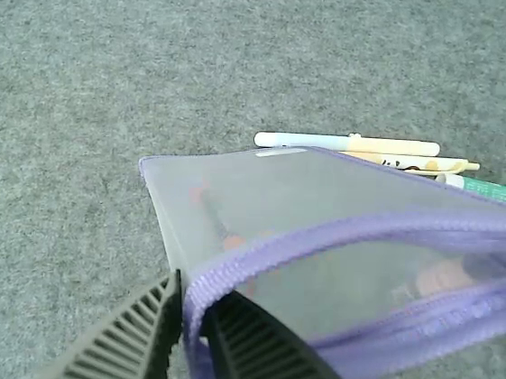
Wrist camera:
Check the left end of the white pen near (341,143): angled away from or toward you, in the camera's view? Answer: Toward
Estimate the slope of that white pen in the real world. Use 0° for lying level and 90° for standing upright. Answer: 2 deg
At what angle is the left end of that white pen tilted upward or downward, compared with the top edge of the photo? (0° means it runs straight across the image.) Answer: 4 deg up
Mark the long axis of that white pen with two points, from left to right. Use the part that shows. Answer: (254,137) and (439,150)
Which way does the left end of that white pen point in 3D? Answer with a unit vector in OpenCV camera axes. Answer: [-0.99, -0.07, -0.09]
